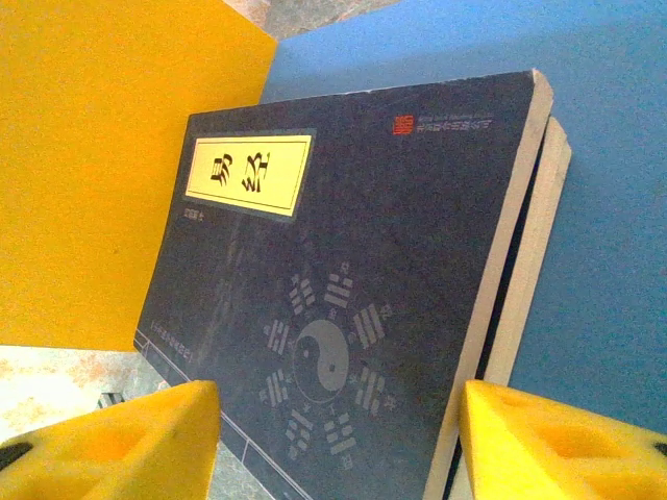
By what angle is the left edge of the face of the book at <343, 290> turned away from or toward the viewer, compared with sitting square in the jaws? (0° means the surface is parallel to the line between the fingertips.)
away by 43°
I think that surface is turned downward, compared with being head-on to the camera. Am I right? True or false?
false
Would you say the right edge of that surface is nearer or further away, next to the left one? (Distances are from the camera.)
nearer
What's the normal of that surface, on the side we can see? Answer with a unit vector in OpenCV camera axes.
x=-0.69, y=-0.18, z=-0.70
